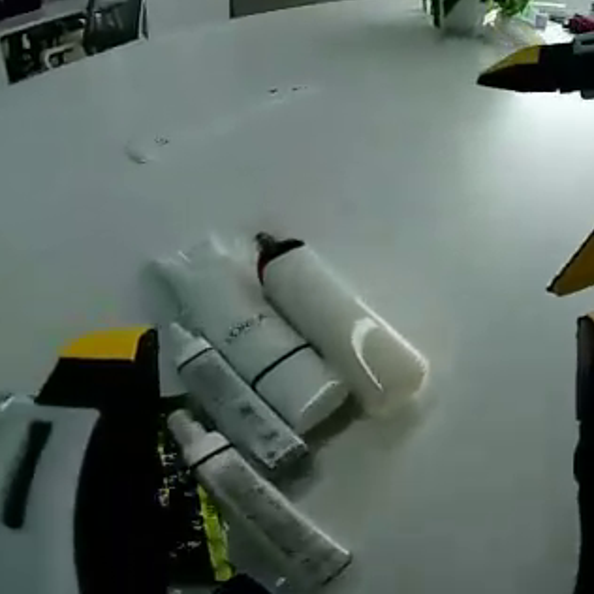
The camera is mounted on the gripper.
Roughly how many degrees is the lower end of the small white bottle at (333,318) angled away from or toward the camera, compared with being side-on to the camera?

toward by 29 deg

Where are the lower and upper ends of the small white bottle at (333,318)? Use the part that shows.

(413,395) and (258,236)

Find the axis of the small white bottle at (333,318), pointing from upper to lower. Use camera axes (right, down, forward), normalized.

(0.55, 0.64, -0.54)

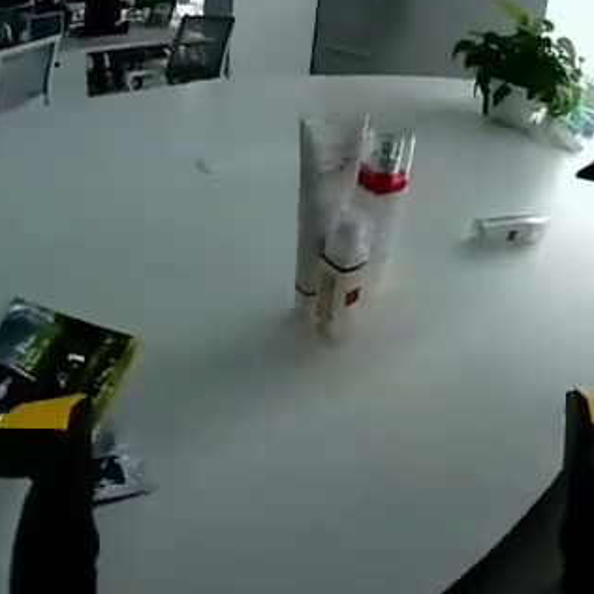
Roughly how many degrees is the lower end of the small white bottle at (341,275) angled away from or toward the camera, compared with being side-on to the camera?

away by 35 deg

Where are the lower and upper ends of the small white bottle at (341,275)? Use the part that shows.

(330,338) and (352,212)

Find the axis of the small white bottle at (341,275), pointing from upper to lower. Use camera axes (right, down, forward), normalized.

(-0.08, 0.79, 0.61)

